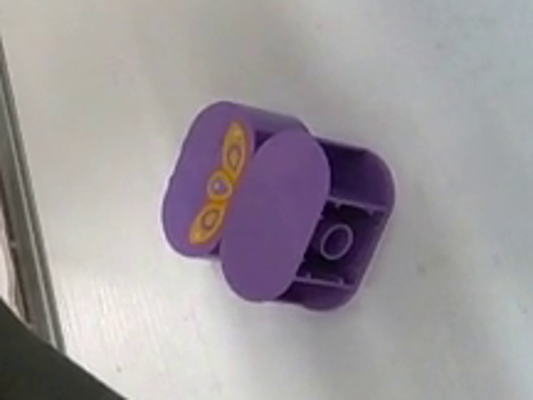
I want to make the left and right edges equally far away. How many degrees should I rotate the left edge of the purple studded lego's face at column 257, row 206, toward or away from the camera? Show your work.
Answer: Normal (right, down, forward): (-0.70, -0.14, -0.70)
Result: turn it 45 deg toward the camera
